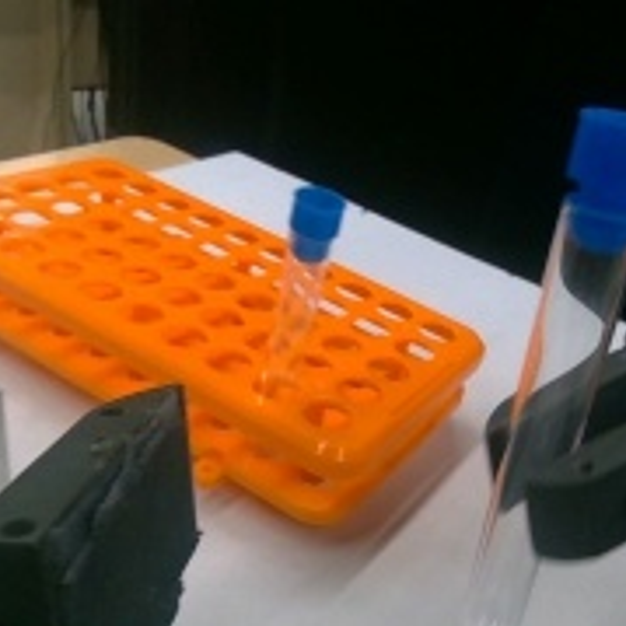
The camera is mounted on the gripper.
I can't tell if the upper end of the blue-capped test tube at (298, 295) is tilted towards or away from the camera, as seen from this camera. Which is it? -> Towards
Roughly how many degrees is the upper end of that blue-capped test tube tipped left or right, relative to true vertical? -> 4° right
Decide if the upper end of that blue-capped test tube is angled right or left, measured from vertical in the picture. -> Right
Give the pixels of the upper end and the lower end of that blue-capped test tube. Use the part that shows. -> (324, 188) and (273, 398)
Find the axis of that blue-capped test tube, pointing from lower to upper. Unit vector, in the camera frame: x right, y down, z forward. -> [0.20, -0.74, -0.64]
